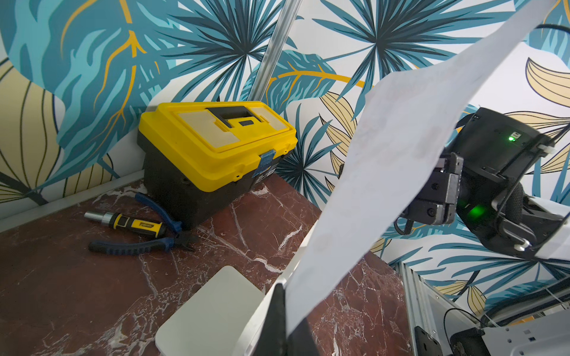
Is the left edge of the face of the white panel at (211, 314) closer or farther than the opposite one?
closer
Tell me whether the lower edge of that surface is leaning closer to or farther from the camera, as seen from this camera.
closer to the camera
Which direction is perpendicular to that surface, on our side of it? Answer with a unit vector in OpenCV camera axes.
(0.49, -0.70, -0.52)
